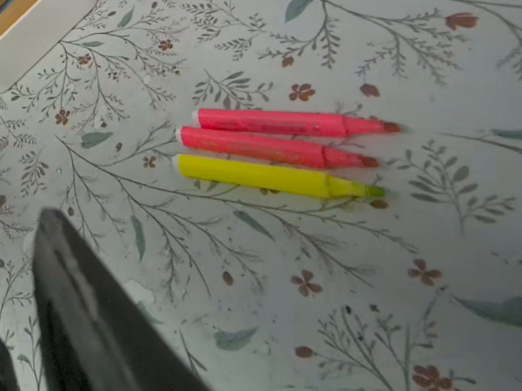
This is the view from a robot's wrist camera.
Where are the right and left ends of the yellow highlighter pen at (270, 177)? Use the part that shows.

(384, 194) and (176, 164)

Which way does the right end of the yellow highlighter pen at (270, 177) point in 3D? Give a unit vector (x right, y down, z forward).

[0.95, 0.05, -0.32]

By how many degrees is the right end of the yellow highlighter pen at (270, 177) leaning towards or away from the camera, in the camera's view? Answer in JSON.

{"direction": "towards", "degrees": 18}

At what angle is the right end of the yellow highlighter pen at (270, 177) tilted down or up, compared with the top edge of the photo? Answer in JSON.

{"direction": "down", "degrees": 8}

